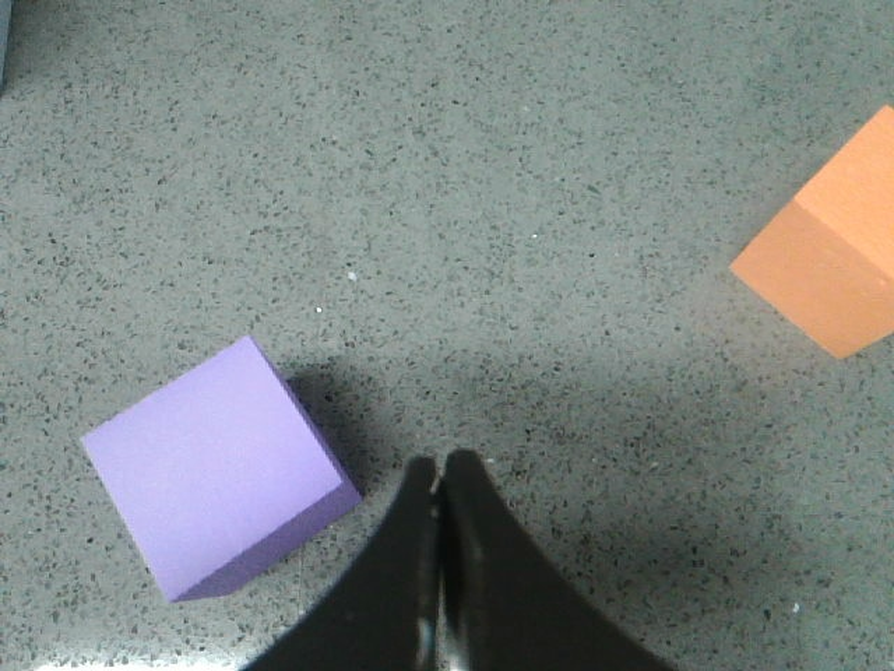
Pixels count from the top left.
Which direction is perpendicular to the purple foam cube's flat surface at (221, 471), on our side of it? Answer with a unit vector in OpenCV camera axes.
[0.02, -0.30, -0.95]
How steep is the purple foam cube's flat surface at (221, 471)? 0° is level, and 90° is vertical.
1 deg.
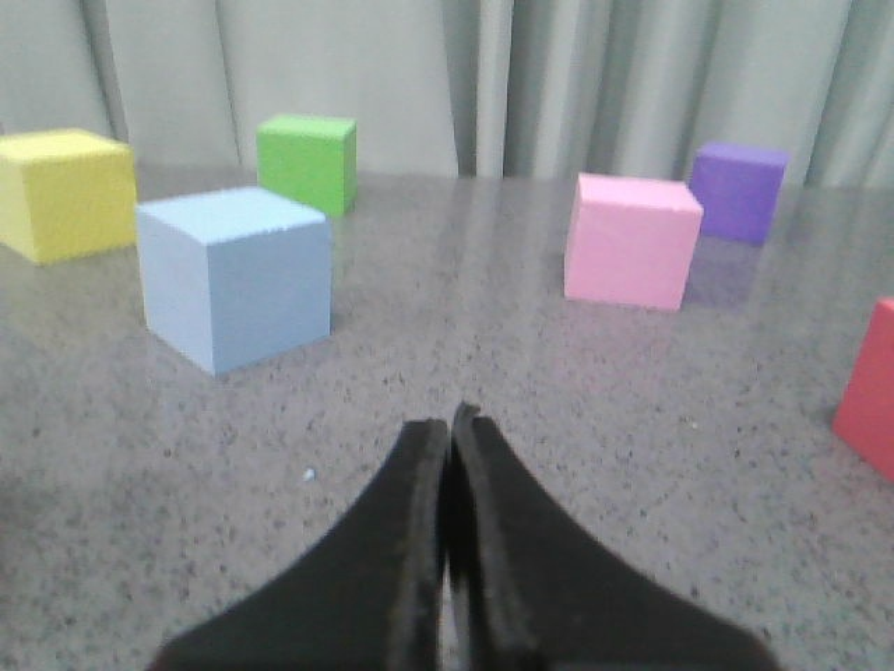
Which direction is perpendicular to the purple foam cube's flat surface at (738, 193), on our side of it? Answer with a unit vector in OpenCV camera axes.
[-0.47, 0.38, -0.80]
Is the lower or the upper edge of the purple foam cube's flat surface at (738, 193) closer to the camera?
Upper.
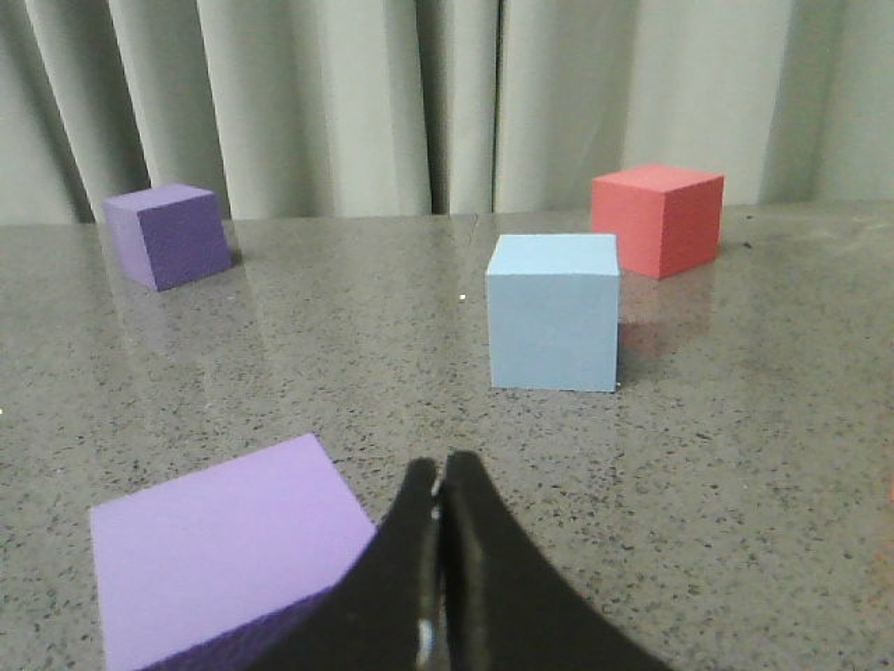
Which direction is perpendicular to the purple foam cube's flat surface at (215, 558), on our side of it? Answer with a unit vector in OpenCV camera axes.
[-0.06, -0.89, -0.44]
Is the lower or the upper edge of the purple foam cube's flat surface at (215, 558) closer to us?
Lower.
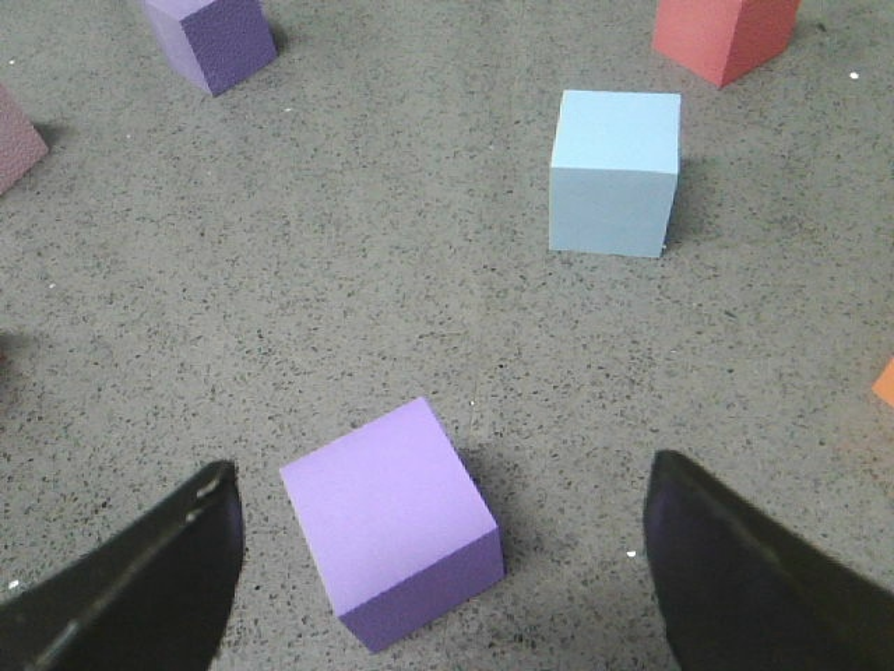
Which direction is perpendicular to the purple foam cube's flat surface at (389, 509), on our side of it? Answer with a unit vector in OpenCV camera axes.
[-0.09, -0.55, -0.83]
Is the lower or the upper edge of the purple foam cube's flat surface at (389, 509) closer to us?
Lower.
